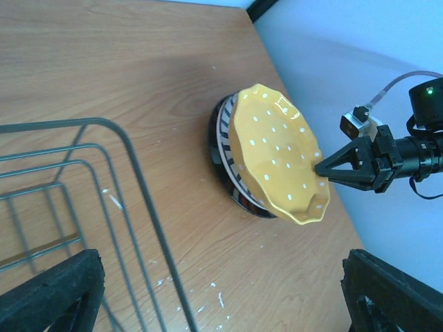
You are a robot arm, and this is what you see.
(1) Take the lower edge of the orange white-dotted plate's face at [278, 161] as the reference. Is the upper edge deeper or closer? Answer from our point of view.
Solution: deeper
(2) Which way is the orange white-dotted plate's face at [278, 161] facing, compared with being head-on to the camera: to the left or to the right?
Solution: to the right
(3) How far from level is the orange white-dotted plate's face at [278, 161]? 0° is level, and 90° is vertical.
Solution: 4 degrees
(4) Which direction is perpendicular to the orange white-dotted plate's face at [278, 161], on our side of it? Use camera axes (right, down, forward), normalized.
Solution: [0.65, -0.35, -0.68]
